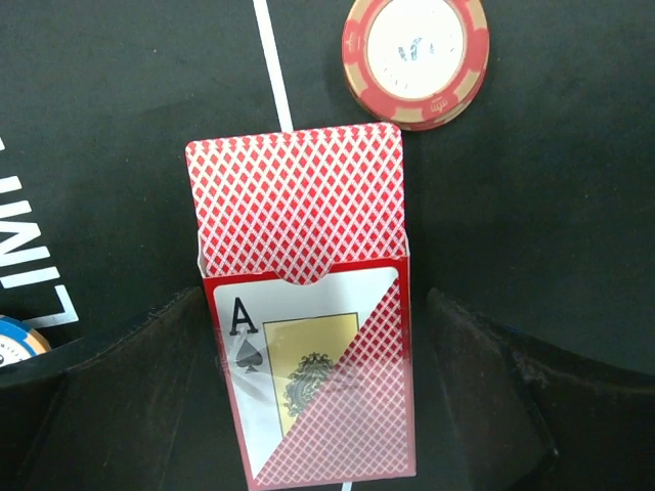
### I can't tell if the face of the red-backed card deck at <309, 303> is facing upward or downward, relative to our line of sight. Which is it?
downward

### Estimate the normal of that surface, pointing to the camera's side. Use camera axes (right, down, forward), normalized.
[0.05, 0.29, -0.96]

